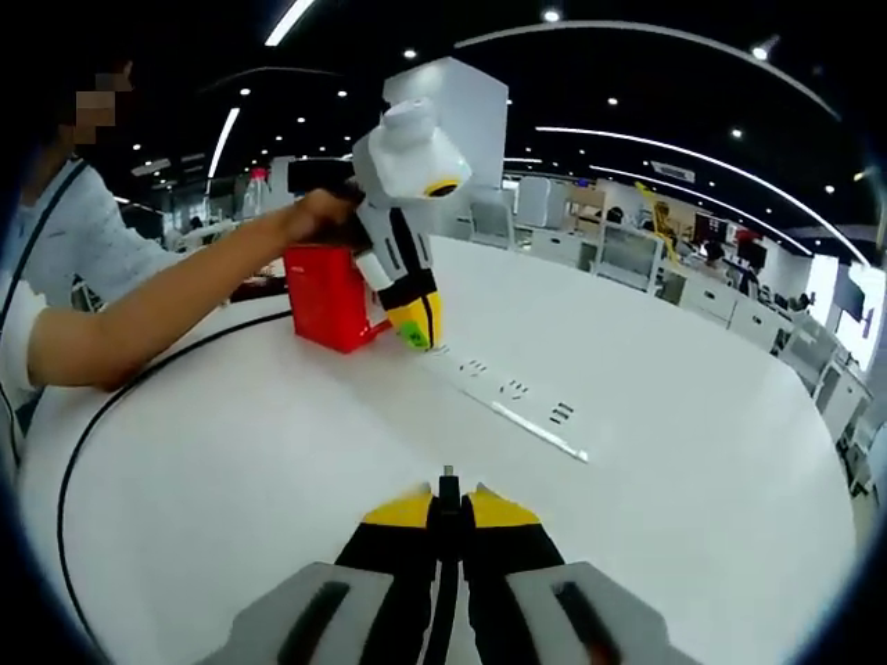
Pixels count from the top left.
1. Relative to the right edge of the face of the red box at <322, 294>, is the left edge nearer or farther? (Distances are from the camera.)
farther
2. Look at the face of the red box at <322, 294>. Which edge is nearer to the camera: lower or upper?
the upper edge
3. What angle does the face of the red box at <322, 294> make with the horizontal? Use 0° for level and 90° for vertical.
90 deg
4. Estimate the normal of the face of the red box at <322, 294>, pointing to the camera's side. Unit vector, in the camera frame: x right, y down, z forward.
(-0.46, 0.38, -0.80)
